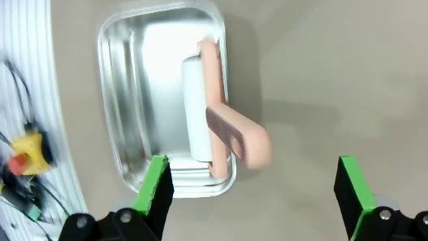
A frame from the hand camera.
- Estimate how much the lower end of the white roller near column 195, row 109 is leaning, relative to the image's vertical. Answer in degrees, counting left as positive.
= -7
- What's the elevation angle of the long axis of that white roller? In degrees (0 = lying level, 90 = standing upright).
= 0 degrees
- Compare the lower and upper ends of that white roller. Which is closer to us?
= upper
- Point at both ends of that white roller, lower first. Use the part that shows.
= column 202, row 162 and column 189, row 56
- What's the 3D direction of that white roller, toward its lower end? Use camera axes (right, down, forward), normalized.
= x=0.11, y=0.96, z=0.24
